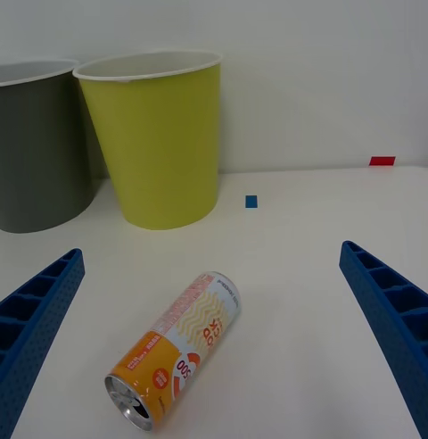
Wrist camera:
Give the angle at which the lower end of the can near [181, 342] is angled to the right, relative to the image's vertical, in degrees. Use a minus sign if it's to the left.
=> -38
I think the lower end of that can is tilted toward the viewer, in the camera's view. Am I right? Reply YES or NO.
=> YES
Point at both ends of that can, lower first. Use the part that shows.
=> [123, 414] and [229, 280]
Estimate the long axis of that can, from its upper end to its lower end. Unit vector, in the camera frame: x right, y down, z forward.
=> [-0.54, 0.51, -0.67]
